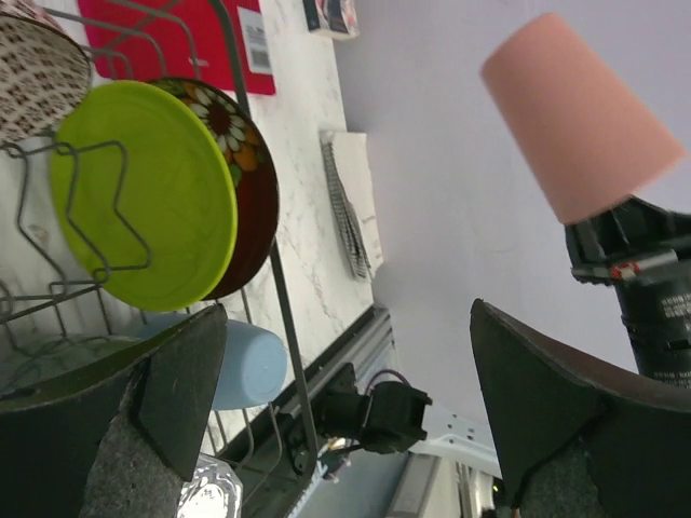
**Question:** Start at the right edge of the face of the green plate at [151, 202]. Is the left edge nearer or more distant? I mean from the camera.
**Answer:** More distant.

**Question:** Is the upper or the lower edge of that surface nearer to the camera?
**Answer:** The upper edge.

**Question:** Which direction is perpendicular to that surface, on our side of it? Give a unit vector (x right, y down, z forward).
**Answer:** [-0.28, 0.23, -0.93]

